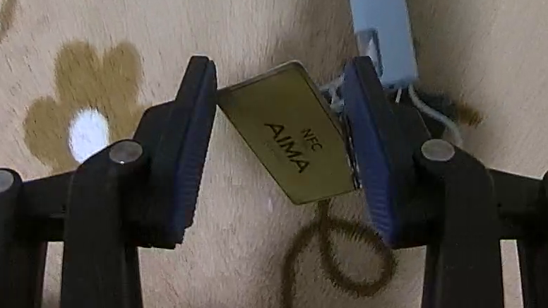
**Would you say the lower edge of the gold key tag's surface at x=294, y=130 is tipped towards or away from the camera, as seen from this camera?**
Away

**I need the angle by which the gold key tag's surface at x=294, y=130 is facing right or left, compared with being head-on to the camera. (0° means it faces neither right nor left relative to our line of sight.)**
7° left

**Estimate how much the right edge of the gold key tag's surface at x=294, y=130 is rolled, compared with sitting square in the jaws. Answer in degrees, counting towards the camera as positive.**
8

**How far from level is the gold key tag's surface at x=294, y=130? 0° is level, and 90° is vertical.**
33°

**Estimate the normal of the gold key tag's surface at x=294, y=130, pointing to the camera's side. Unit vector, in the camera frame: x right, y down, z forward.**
(-0.14, 0.59, -0.80)

